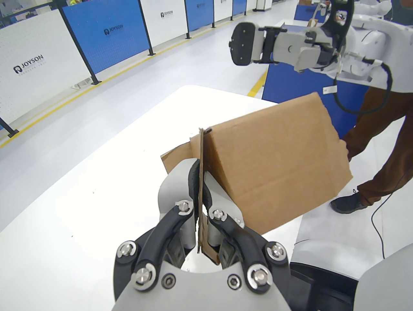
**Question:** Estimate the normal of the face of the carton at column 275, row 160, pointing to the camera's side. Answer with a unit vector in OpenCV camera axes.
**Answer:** x=0.25, y=0.02, z=-0.97

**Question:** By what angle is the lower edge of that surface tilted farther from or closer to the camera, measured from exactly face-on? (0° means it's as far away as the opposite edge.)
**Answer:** Farther from the camera by 5 degrees.

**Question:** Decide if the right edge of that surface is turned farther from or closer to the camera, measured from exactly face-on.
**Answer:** Farther from the camera.

